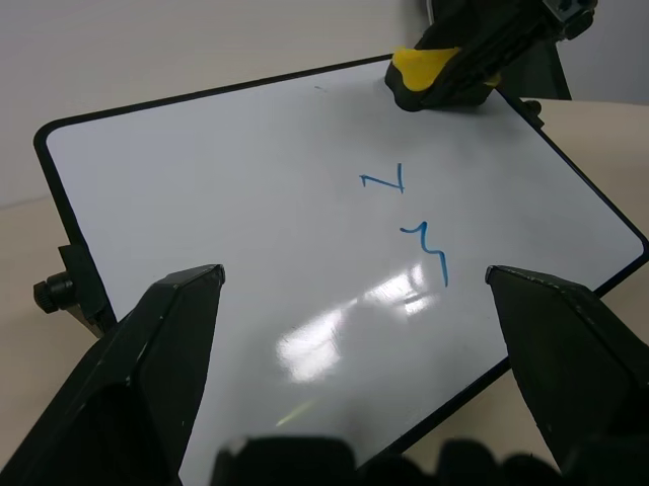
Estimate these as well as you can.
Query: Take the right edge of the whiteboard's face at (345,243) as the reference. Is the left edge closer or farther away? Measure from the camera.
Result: closer
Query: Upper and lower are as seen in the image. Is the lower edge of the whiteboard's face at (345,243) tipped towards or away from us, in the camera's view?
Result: towards us
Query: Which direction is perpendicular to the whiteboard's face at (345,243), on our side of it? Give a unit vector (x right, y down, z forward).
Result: (0.22, -0.50, -0.84)
